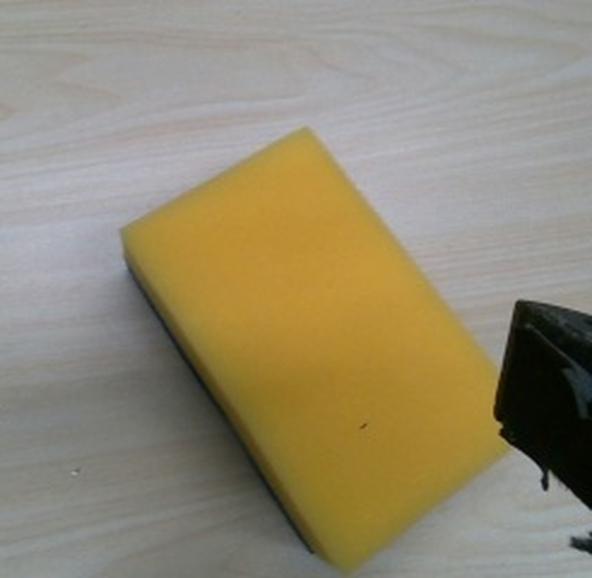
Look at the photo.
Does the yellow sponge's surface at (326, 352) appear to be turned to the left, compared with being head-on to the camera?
No.
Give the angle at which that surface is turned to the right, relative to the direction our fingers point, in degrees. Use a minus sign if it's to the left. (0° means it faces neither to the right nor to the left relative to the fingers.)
3
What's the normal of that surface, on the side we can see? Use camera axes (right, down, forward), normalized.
[0.22, -0.28, -0.93]
